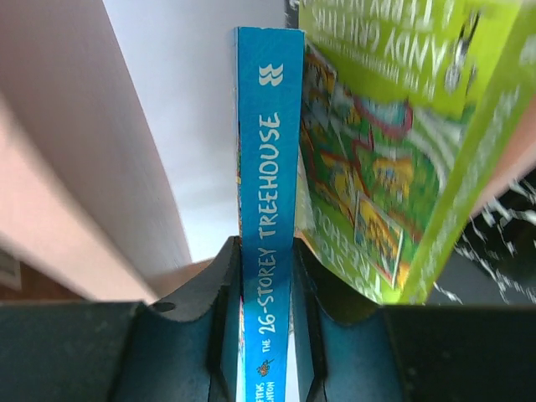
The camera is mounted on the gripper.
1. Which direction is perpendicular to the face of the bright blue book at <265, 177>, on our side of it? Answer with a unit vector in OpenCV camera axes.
x=0.23, y=0.41, z=-0.88
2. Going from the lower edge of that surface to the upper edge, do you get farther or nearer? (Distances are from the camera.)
nearer
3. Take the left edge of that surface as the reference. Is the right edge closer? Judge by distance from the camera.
no
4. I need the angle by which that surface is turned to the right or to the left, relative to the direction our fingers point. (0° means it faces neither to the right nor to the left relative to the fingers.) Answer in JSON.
{"direction": "right", "degrees": 15}
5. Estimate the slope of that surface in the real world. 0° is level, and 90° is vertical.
83°
